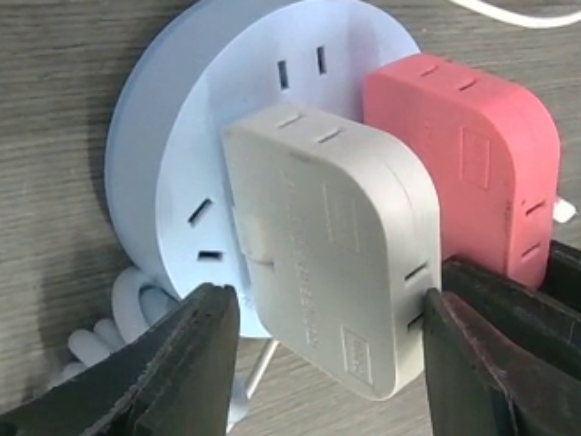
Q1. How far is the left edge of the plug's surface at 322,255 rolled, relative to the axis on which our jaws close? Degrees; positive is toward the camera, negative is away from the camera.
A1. -46

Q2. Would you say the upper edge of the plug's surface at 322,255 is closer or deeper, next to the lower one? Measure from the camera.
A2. Closer.

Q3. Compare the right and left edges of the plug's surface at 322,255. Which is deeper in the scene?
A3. The left edge.

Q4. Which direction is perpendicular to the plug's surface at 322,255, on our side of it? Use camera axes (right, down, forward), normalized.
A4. (-0.75, 0.40, -0.53)

